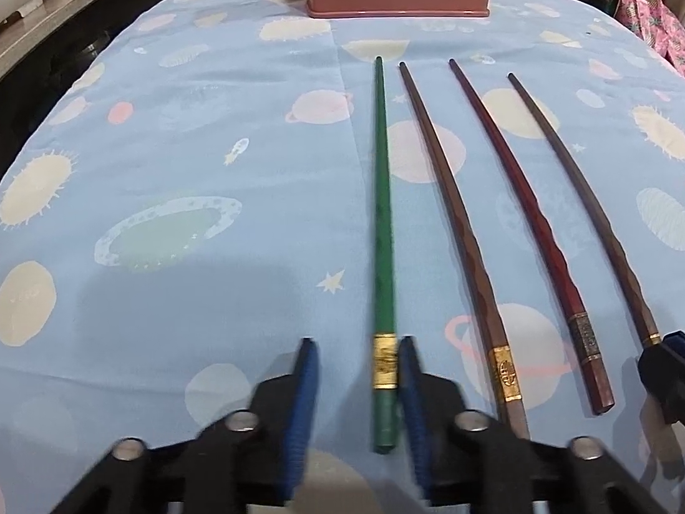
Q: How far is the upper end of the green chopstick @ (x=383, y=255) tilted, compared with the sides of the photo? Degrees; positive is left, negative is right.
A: 1
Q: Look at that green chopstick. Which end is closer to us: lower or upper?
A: Lower.
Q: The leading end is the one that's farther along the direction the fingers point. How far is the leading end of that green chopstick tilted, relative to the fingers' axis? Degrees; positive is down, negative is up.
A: -39
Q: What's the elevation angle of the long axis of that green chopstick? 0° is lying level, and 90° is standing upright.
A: 0 degrees.
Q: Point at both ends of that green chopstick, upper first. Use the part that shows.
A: (x=378, y=57) and (x=383, y=453)
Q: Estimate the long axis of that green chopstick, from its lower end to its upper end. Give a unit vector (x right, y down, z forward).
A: (0.05, -0.83, 0.56)
